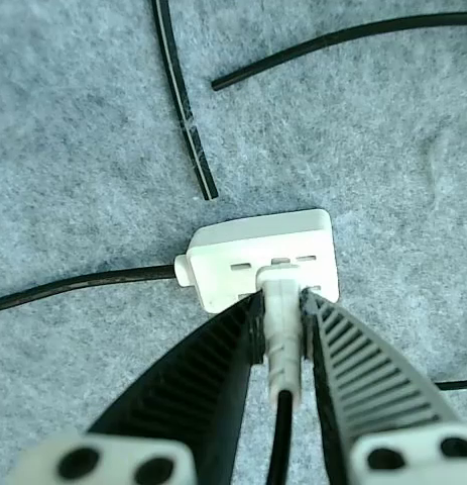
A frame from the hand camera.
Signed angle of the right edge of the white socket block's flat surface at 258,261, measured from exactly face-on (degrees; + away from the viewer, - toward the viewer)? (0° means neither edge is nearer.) -6
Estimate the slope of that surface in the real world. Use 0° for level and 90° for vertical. 2 deg
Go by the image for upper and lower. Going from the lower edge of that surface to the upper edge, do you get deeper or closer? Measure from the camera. Closer
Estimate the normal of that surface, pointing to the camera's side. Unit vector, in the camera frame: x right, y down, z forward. (-0.15, 0.41, -0.90)
